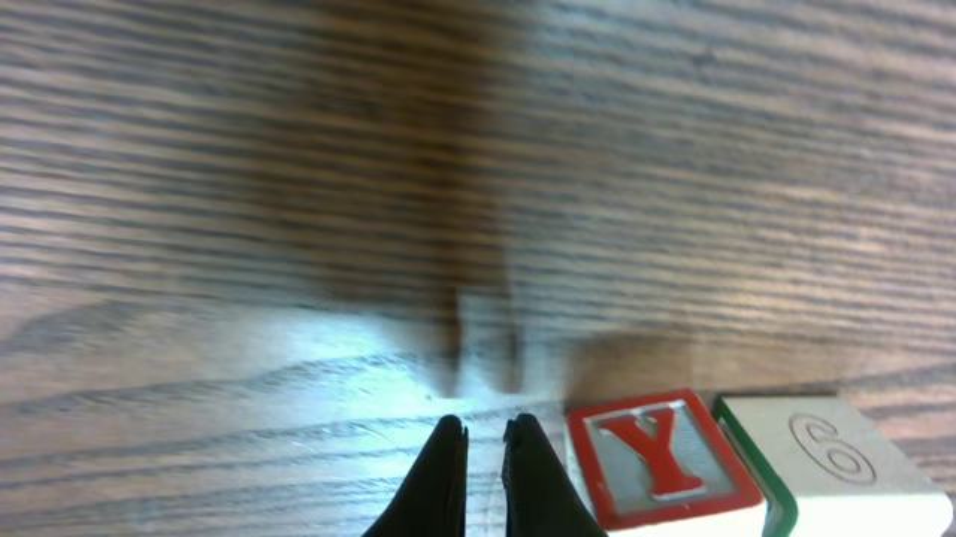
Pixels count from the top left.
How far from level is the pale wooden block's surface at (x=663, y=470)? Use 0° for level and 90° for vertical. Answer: 90 degrees.
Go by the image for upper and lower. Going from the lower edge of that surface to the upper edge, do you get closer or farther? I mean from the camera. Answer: Farther.
